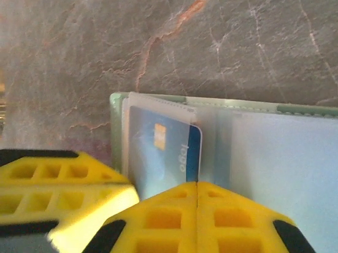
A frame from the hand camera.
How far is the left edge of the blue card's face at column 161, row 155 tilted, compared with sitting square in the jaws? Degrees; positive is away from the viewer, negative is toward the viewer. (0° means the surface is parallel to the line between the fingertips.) 40
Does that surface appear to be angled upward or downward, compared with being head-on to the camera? downward
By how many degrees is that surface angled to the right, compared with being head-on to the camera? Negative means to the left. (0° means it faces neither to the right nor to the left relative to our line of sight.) -49
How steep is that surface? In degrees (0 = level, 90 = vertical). 3 degrees
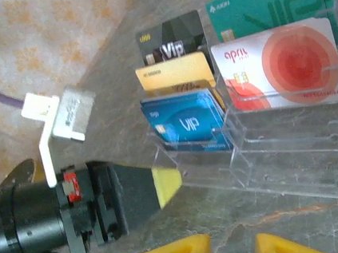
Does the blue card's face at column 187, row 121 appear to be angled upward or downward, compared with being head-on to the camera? downward
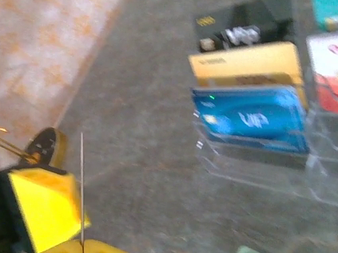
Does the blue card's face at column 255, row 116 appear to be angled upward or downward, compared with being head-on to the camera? downward
